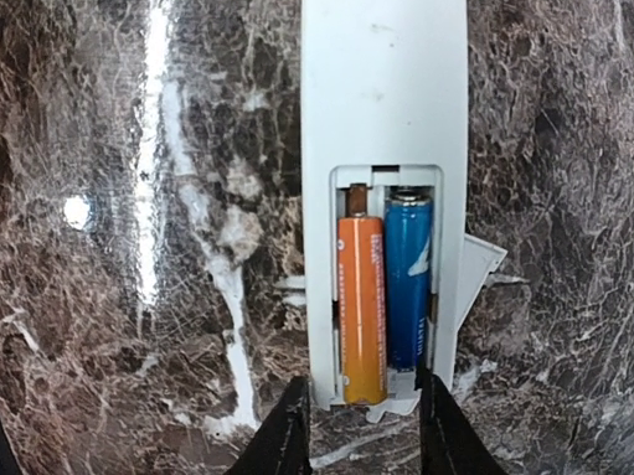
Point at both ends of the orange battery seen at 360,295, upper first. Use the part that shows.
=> 357,186 and 364,404
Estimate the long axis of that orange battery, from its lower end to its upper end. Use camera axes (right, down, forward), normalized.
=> (-0.04, -0.99, -0.15)
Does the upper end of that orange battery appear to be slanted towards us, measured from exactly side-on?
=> Yes.
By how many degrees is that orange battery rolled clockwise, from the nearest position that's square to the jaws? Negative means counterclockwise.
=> -1
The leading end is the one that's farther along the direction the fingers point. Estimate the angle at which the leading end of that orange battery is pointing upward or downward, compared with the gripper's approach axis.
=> Up by 65 degrees.
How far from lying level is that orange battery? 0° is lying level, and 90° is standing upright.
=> 8 degrees.
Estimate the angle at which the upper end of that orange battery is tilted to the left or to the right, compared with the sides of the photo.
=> Left by 2 degrees.
